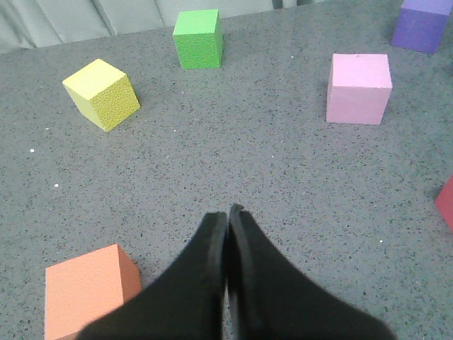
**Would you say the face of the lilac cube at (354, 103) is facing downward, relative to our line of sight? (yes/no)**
Yes.

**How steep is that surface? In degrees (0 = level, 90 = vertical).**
90 degrees.

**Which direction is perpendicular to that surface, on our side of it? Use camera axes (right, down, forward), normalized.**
[-0.21, 0.81, -0.55]

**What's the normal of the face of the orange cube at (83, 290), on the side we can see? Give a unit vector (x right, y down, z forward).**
[-0.10, -0.59, -0.80]

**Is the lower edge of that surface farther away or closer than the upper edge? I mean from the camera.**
Closer.

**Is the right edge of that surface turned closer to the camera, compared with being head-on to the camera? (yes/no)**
Yes.

